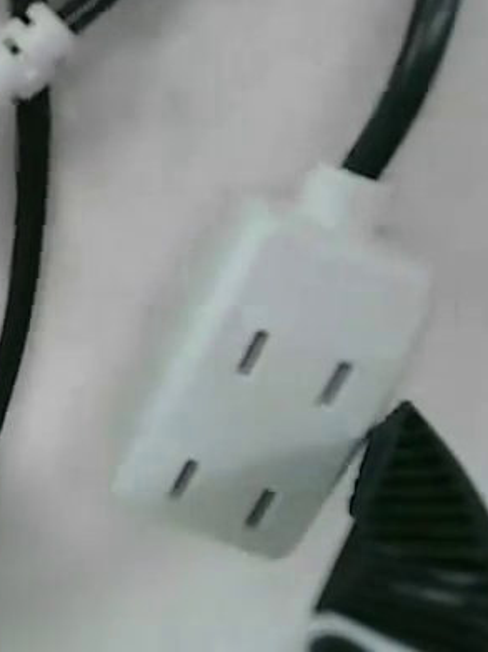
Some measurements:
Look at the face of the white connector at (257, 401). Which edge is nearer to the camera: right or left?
the left edge
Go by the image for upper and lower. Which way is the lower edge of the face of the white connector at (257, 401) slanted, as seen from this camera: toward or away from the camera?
away
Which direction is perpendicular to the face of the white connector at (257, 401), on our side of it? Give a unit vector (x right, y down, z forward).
(0.17, 0.36, -0.92)
